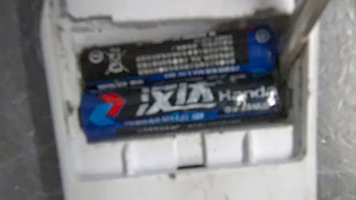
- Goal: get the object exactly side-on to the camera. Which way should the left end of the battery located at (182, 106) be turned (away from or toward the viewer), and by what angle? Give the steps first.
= Ends: left (80, 119); right (281, 93)
Axis, right to left (right, down, forward): (-0.99, 0.12, -0.02)
Result: Turn it 2° away from the viewer.
